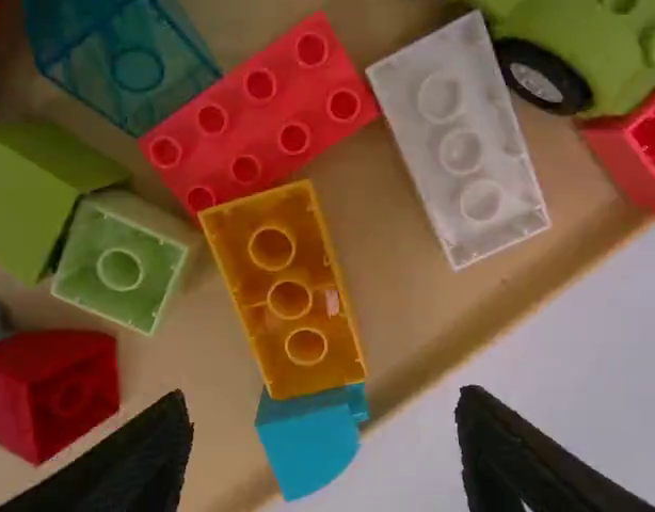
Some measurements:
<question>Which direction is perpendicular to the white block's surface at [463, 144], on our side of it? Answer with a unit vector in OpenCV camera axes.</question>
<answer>[-0.02, 0.36, -0.93]</answer>
